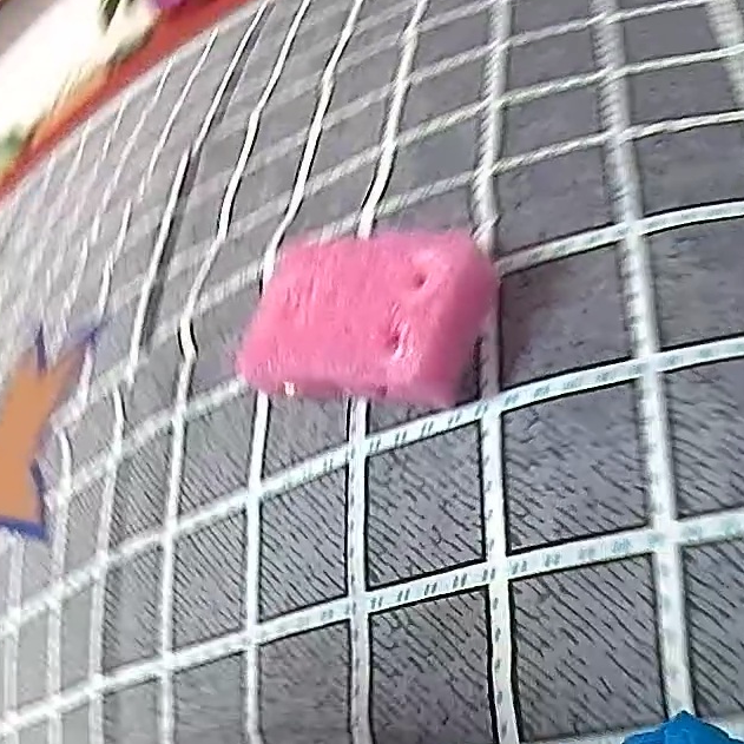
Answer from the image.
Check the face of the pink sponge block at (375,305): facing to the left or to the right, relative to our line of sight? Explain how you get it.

Normal (right, down, forward): [-0.62, -0.33, -0.71]
Result: to the left

